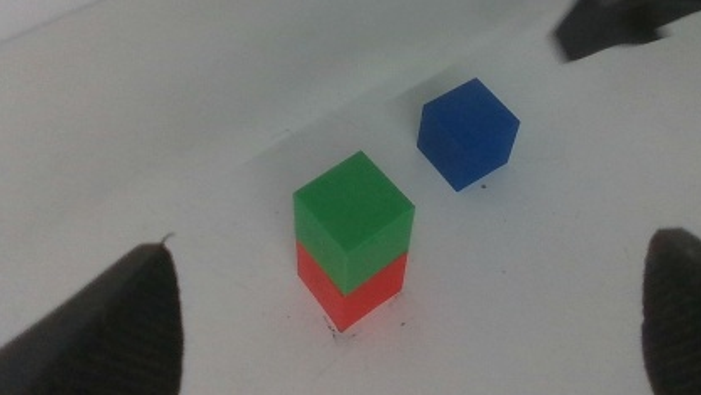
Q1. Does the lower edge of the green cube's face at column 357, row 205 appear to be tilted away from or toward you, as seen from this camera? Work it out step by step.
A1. Normal (right, down, forward): (0.01, -0.51, -0.86)
Result: toward

